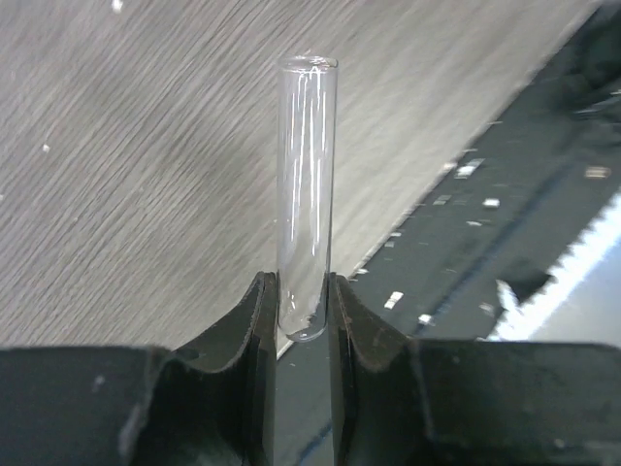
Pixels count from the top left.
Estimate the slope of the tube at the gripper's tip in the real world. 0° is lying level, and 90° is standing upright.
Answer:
4°
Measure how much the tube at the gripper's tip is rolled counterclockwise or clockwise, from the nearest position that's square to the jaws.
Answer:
1° clockwise
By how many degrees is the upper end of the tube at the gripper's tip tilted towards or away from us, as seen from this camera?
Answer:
11° towards us
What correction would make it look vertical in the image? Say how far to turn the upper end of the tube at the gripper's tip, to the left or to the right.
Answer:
turn it 1° to the left
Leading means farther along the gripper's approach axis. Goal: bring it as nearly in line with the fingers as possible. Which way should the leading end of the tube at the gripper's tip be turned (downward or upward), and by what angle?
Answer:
turn it 54° downward
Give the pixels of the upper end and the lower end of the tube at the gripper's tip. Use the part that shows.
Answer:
column 309, row 56 and column 304, row 342
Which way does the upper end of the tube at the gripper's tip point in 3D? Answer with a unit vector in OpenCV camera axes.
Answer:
x=0.02, y=-0.97, z=-0.24
